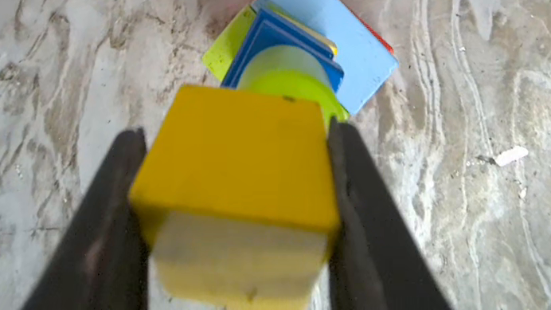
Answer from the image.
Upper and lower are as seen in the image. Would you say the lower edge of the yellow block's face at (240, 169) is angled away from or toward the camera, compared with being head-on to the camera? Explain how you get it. Normal (right, down, forward): [0.11, -0.73, -0.67]
Result: toward the camera
